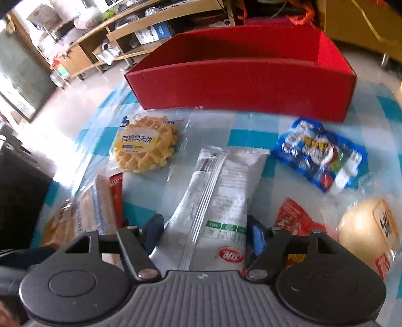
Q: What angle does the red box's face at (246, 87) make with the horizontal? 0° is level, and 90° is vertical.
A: 85 deg
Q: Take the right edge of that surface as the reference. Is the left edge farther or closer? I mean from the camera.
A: farther
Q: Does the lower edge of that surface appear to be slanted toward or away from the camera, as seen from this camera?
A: away from the camera
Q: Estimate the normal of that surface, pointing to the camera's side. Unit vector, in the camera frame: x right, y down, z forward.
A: [-0.32, 0.82, -0.48]
